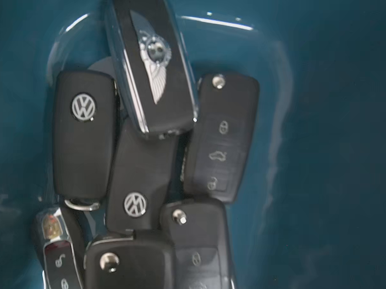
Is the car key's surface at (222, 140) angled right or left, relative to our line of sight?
right

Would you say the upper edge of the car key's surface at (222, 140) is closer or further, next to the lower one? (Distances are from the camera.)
further

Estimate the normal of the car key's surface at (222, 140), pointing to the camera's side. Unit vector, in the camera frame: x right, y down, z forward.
(0.21, -0.13, -0.97)

